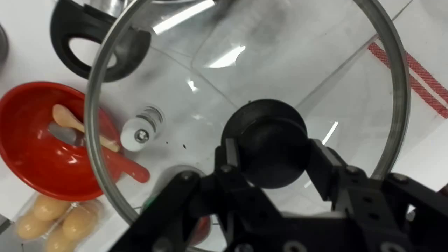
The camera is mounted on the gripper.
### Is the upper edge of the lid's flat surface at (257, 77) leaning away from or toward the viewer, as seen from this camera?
toward the viewer

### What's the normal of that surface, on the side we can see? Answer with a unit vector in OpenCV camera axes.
[-0.08, 0.38, -0.92]

